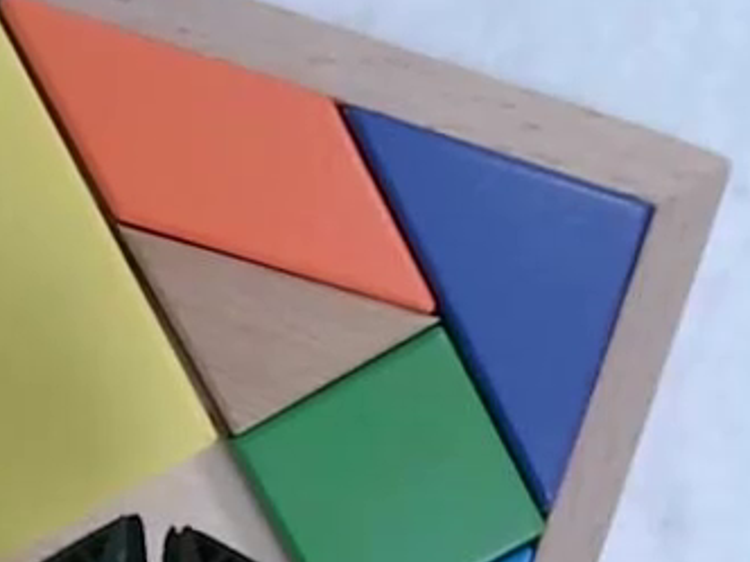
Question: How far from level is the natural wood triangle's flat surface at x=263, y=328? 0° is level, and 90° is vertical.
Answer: 2°

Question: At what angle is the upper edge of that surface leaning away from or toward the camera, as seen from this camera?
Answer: 3° away

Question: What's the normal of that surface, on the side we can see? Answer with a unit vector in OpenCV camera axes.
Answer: (0.21, -0.10, -0.97)

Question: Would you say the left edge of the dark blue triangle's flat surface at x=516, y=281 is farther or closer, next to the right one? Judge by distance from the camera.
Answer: closer

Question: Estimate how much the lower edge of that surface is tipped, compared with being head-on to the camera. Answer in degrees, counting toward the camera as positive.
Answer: 5

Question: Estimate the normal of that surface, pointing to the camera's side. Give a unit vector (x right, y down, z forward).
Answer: (0.24, -0.09, -0.97)

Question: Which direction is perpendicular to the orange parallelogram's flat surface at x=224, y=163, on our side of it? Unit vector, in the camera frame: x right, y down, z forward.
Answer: (0.21, -0.08, -0.97)

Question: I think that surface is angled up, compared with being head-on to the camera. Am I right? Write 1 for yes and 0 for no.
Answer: 1

